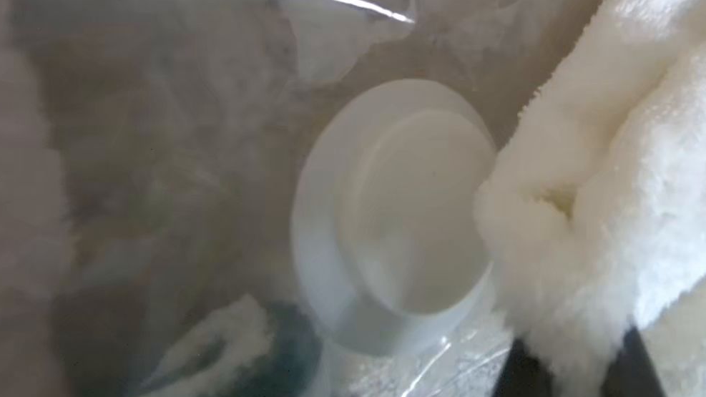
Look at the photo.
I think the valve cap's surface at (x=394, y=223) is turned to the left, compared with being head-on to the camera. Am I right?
No.
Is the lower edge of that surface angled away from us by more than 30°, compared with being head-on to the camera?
No.
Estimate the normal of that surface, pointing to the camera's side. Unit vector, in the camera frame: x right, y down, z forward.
x=0.12, y=0.30, z=-0.95
